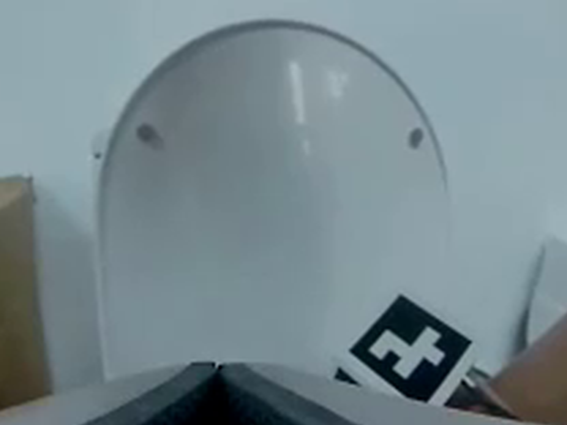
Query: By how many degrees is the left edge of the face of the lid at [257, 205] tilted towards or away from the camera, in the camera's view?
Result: Towards the camera by 21 deg
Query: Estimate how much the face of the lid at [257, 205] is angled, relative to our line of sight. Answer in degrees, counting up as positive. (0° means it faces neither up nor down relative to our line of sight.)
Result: -8
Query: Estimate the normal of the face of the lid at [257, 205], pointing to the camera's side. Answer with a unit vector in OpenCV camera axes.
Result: [0.41, 0.15, -0.90]
